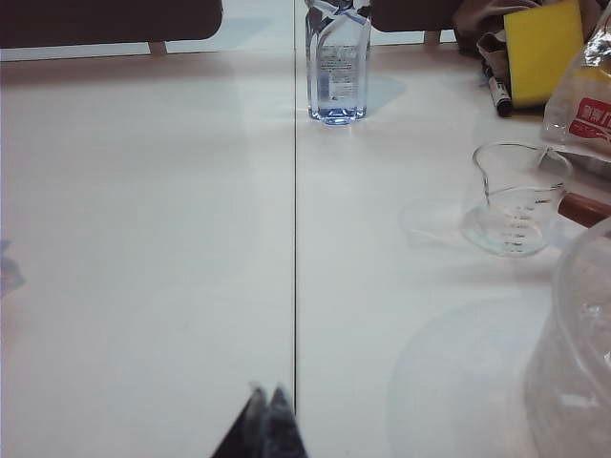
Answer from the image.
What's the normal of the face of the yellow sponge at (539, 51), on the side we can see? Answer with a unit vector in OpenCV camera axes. [-0.48, -0.16, -0.86]
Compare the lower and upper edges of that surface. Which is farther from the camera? Upper.
